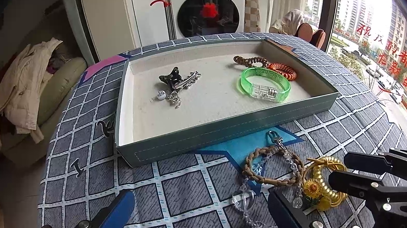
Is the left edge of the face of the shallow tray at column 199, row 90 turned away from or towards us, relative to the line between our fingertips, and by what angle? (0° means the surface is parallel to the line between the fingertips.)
away from us by 4 degrees

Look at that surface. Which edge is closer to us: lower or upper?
the lower edge

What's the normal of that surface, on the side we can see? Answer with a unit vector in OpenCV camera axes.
x=-0.05, y=-0.73, z=-0.68

